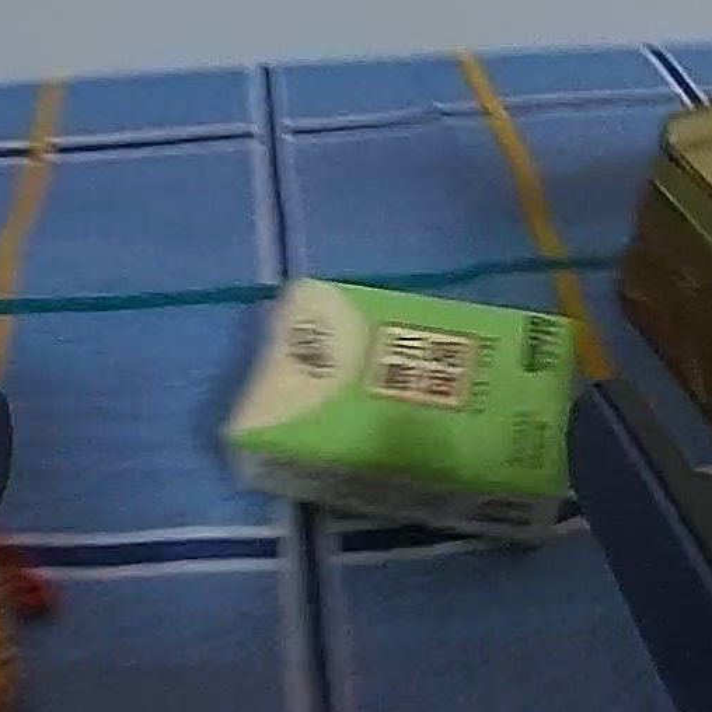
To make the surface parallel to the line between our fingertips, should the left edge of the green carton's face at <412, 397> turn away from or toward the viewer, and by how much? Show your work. Normal (right, down, forward): (0.02, -0.60, -0.80)
Line between the fingertips: (1.00, -0.01, 0.10)
Result: turn it toward the viewer by 3 degrees
